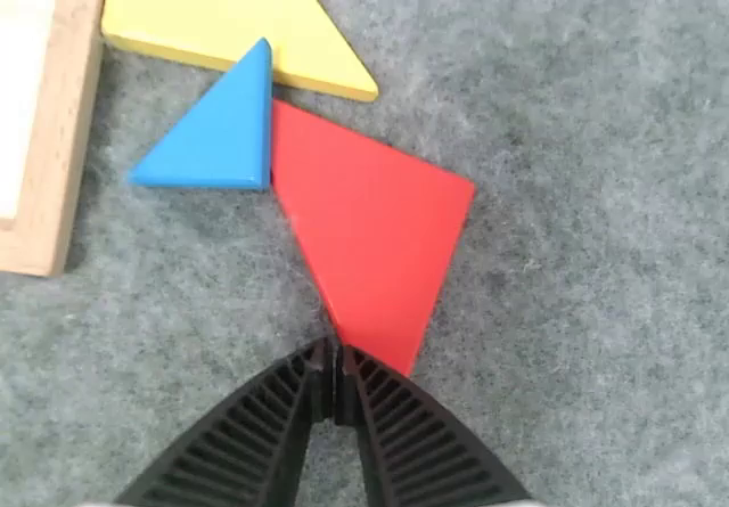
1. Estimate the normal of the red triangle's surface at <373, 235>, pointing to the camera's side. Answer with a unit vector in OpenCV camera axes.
(0.17, -0.06, -0.98)
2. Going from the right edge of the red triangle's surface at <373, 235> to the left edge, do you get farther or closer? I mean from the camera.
Closer
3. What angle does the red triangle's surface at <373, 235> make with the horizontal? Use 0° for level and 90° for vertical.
4 degrees
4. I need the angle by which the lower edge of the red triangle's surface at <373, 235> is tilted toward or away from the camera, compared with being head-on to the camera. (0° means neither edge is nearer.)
Toward by 5 degrees
